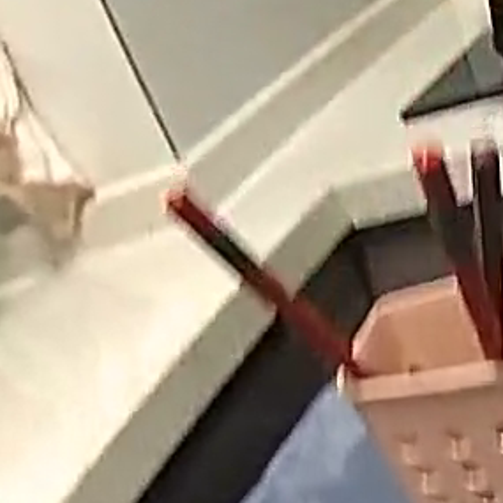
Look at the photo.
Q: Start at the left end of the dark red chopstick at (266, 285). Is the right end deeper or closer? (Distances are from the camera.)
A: Deeper.
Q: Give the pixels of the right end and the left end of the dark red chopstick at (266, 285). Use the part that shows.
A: (364, 376) and (170, 194)
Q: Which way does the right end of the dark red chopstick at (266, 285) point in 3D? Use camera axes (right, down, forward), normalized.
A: [0.60, 0.57, 0.56]
